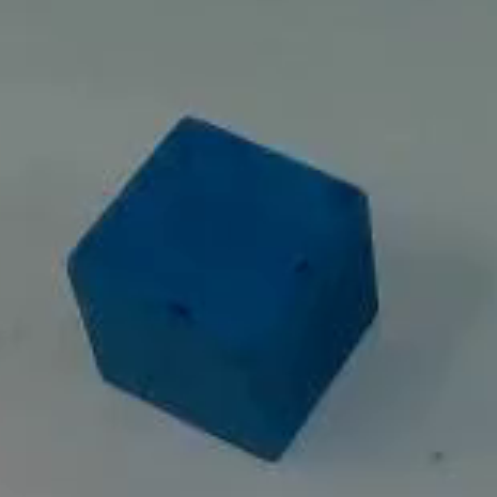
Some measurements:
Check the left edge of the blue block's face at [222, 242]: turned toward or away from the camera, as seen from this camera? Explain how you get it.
Normal (right, down, forward): x=-0.11, y=-0.59, z=-0.80
Result: away
